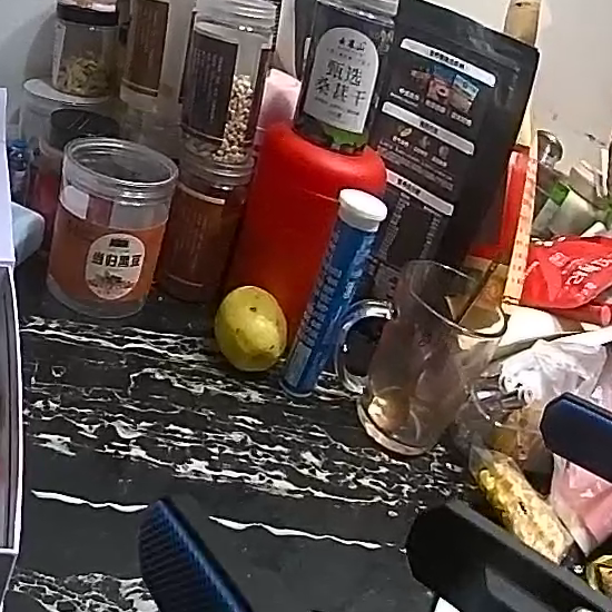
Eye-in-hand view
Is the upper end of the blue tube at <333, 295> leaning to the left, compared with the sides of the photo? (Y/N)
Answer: N
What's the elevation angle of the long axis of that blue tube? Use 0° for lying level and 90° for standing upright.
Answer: 89°.
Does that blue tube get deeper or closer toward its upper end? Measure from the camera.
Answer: Closer.
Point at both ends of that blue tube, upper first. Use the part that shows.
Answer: <366, 193> and <292, 394>
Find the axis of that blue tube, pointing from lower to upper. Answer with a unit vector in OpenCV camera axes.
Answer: (0.33, -0.83, -0.45)
